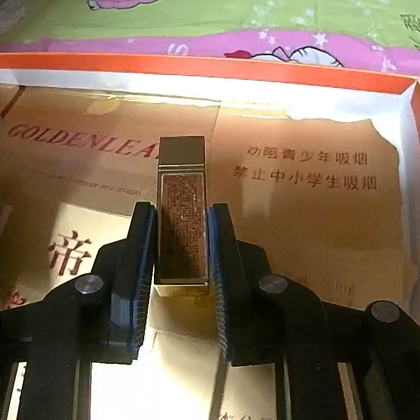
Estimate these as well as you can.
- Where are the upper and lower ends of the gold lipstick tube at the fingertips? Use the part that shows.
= [182, 135] and [182, 285]
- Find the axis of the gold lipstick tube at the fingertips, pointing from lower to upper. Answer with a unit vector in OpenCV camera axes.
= [-0.04, -0.90, 0.44]
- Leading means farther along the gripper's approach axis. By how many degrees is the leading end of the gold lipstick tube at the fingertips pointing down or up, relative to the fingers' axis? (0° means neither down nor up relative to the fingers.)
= 35° up
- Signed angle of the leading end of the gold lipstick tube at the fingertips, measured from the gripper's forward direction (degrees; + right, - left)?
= 0
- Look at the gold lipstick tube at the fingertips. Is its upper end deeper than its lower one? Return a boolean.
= true
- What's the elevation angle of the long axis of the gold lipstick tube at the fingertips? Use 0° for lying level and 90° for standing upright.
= 1°
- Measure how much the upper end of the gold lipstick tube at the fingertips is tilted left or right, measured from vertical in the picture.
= 0°
